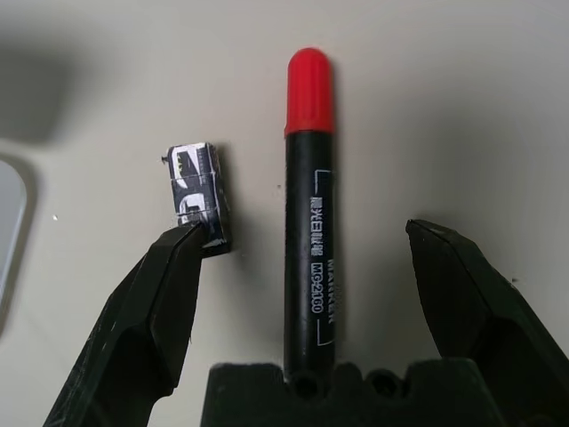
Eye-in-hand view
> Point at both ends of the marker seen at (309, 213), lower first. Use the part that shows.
(310, 379) and (308, 48)
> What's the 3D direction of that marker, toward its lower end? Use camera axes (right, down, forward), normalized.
(0.00, 1.00, -0.09)
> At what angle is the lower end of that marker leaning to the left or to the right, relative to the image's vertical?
0°
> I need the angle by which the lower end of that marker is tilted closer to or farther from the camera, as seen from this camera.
closer to the camera by 6°
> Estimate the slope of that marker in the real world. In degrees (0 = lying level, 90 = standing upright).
3°
